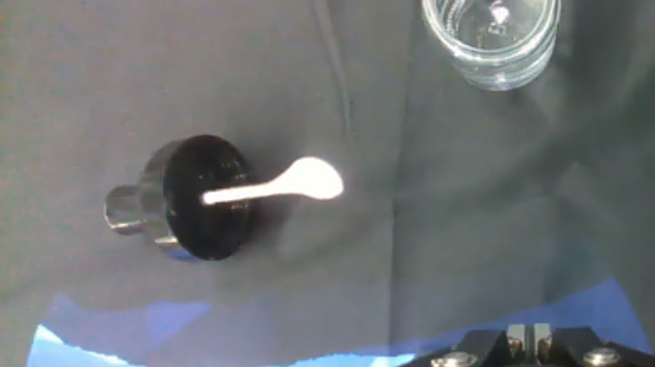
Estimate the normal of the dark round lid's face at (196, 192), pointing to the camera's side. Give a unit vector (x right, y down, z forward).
x=0.84, y=-0.07, z=-0.54
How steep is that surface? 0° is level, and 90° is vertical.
72 degrees
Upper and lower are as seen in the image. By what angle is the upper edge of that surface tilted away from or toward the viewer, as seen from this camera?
5 degrees away
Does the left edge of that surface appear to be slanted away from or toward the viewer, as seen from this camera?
toward
